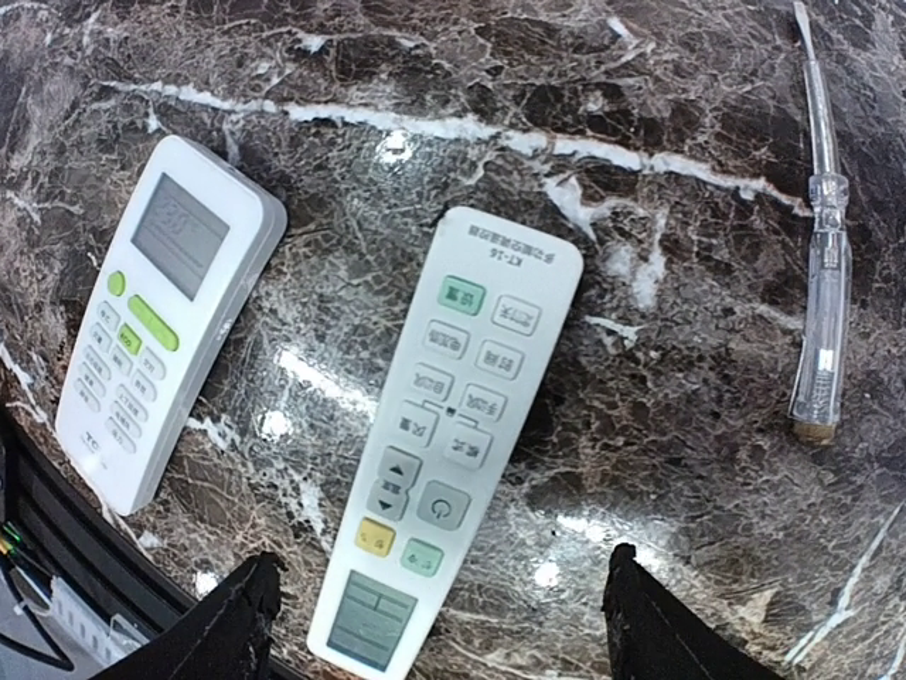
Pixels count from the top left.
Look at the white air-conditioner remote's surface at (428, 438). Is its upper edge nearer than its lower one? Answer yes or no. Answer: Yes.
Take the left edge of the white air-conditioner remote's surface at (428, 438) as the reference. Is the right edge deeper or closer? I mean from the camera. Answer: Closer.
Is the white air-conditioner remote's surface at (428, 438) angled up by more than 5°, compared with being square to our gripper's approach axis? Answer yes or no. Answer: Yes.
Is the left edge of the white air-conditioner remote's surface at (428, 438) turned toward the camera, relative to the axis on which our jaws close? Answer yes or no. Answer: No.
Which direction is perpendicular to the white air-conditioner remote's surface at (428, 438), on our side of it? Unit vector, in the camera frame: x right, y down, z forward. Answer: [-0.18, 0.11, -0.98]
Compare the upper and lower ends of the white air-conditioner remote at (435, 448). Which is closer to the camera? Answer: Upper.
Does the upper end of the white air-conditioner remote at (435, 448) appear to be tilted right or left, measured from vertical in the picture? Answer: Right.
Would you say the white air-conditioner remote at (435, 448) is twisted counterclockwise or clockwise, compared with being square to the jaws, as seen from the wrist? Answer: Clockwise.
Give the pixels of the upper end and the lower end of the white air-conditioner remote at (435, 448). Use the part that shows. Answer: (511, 221) and (353, 674)
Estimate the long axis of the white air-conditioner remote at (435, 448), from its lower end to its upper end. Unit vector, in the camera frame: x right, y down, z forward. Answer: [0.31, -0.94, -0.17]
